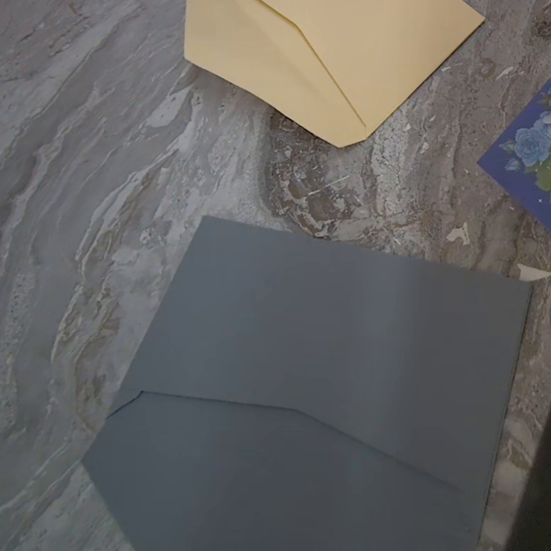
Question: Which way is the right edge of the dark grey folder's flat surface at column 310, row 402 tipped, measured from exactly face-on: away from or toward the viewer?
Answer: toward

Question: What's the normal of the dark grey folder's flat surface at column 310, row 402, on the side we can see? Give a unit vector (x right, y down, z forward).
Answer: [-0.62, -0.20, -0.76]

